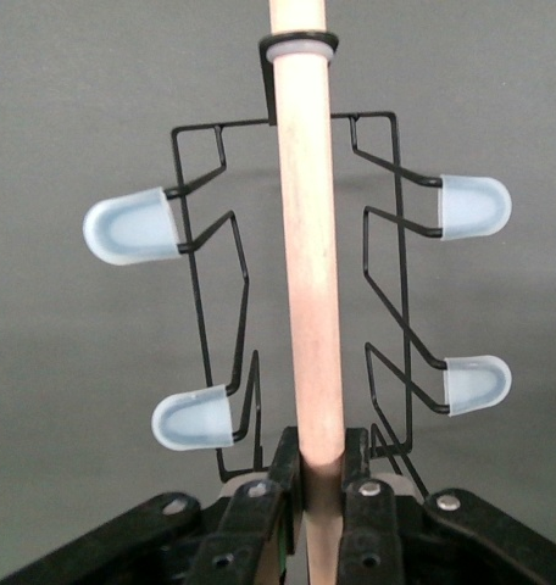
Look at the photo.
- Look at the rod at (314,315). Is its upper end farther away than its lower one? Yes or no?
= no
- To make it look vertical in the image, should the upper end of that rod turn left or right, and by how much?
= turn it right by 3°
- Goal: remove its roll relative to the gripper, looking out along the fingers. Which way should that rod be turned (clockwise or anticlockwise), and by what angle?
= turn it clockwise by 1°
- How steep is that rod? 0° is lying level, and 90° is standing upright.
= 0°
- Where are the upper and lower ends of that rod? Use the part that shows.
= (301,54) and (328,584)
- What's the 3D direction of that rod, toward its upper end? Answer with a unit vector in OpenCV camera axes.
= (-0.06, -0.98, -0.20)
